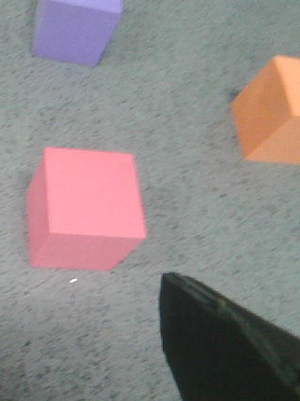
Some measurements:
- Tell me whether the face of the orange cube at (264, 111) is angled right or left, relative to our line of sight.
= left
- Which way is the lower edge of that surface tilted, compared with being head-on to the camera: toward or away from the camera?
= toward the camera
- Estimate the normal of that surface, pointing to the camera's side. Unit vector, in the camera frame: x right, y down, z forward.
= x=-0.91, y=-0.08, z=-0.40
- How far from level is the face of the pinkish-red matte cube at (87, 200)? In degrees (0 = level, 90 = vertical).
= 1 degree
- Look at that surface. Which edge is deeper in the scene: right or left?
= the right edge
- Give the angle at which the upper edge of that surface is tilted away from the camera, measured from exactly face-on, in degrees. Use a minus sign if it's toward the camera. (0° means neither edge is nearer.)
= 29
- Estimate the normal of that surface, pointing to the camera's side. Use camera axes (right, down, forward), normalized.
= x=0.41, y=-0.46, z=-0.79
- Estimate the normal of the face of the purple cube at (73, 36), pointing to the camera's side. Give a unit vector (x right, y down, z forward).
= x=0.07, y=0.88, z=-0.47
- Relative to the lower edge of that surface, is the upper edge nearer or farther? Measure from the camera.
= nearer
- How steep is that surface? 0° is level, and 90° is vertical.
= 89 degrees
